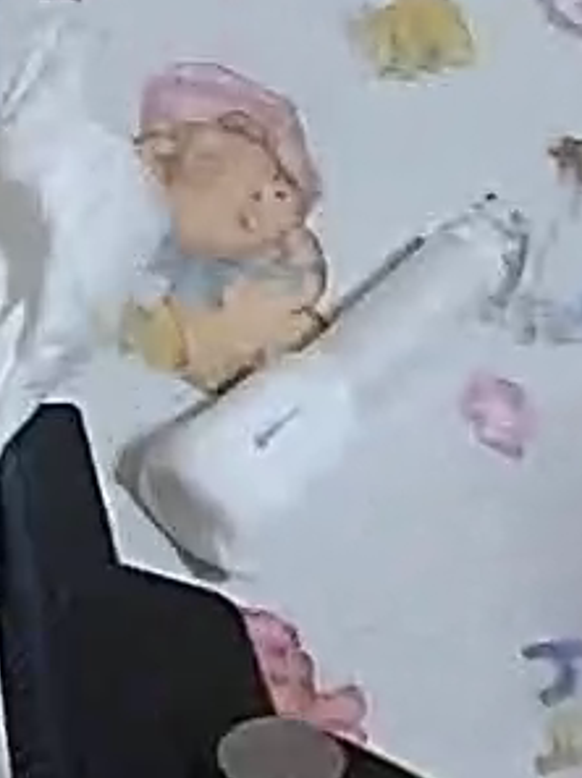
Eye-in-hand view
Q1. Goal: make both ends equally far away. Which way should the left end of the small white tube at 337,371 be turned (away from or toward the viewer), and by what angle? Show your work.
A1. Ends: left 158,529; right 510,208
Axis, right to left (right, down, forward): [-0.58, 0.51, -0.64]
Result: turn it 42° away from the viewer

